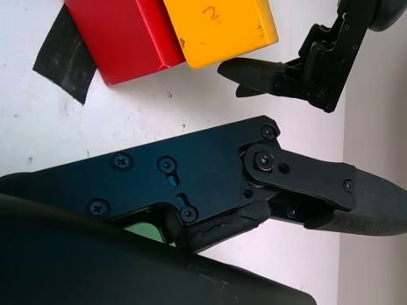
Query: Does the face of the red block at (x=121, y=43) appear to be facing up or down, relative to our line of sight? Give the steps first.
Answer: Normal (right, down, forward): x=-0.51, y=0.40, z=-0.76
Result: down
